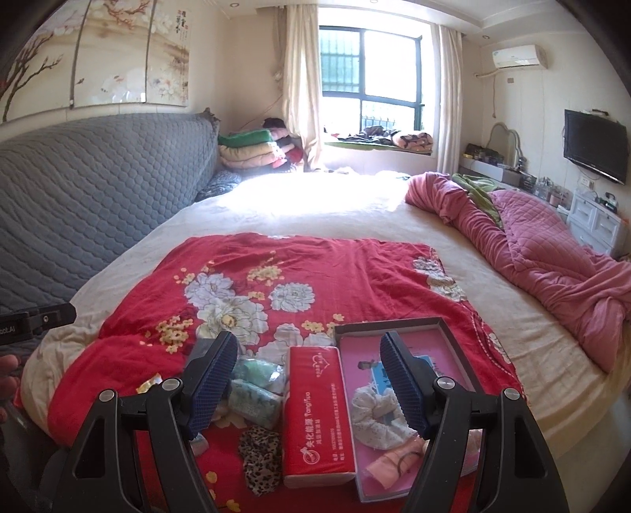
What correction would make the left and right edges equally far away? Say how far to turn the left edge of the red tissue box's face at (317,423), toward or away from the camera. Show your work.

Normal (right, down, forward): x=0.09, y=-0.88, z=-0.47
Result: turn it 6 degrees away from the camera

